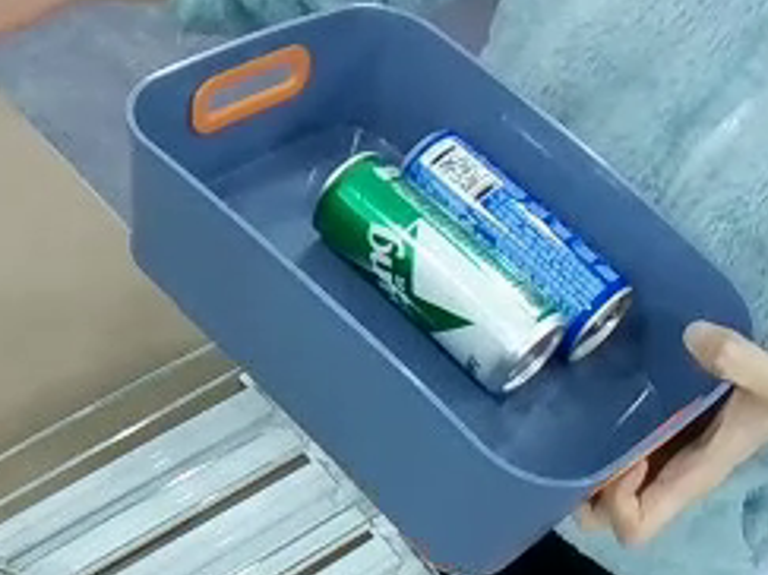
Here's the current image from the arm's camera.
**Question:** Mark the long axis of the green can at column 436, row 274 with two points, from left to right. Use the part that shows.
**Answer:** column 330, row 179 and column 538, row 371

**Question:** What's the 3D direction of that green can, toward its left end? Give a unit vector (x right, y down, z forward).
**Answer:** (-0.70, -0.66, 0.29)

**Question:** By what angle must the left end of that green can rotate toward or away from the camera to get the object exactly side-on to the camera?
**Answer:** turn it toward the camera by 16 deg

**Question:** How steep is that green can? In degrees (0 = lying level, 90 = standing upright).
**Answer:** 3 deg

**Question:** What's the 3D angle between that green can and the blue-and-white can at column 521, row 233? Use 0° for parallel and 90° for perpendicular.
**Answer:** 1 deg

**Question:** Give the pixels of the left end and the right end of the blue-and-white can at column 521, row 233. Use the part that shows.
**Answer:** column 418, row 146 and column 621, row 323

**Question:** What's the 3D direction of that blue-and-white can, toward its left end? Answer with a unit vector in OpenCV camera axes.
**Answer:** (-0.71, -0.64, 0.30)

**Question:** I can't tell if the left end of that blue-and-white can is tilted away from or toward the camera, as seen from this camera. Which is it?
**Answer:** away

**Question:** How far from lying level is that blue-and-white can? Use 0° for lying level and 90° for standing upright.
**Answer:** 2 deg

